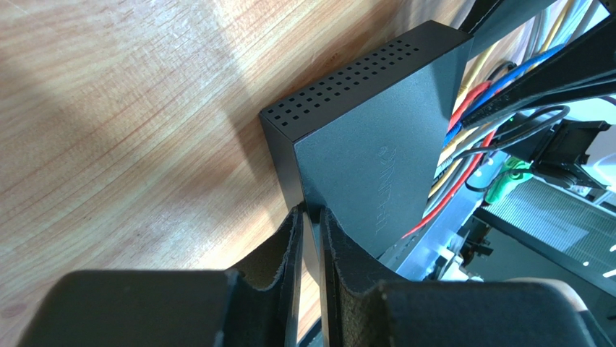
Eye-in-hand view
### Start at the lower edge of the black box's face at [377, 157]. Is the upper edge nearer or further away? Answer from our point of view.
Nearer.

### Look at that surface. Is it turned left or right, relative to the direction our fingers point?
Right.

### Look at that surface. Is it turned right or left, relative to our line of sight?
Right.

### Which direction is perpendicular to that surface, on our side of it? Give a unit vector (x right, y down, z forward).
x=0.59, y=0.54, z=-0.60

